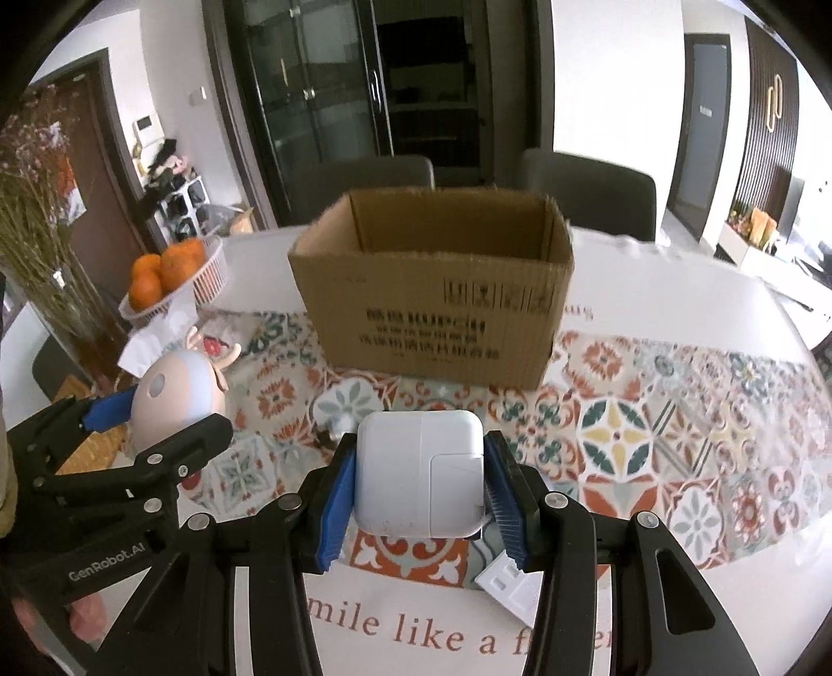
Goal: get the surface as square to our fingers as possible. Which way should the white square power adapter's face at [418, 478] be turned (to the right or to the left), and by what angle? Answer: Turn it to the right by 8 deg.
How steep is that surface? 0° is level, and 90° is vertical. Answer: 16 deg.
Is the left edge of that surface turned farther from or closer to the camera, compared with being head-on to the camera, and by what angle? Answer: Farther from the camera by 6 deg.
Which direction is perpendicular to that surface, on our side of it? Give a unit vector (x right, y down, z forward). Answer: [-0.12, -0.47, -0.87]
